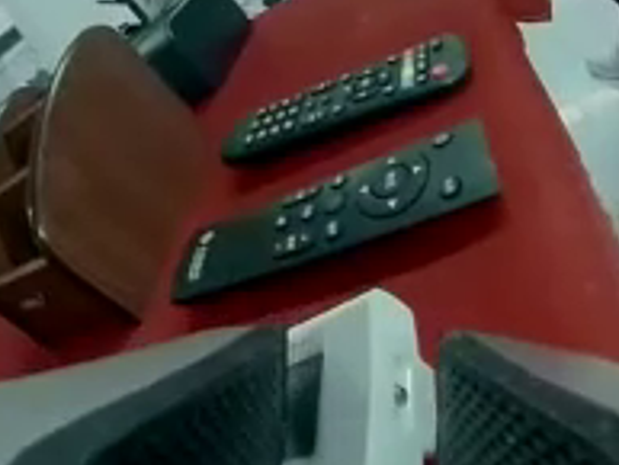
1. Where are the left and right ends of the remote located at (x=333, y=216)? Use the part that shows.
(x=165, y=274) and (x=492, y=153)
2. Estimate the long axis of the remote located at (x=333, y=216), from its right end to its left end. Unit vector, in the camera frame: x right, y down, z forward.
[-0.81, 0.29, 0.50]
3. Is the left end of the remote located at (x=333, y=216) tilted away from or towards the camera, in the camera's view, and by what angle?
31° away
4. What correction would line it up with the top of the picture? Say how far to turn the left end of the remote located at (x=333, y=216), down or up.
turn it 20° up
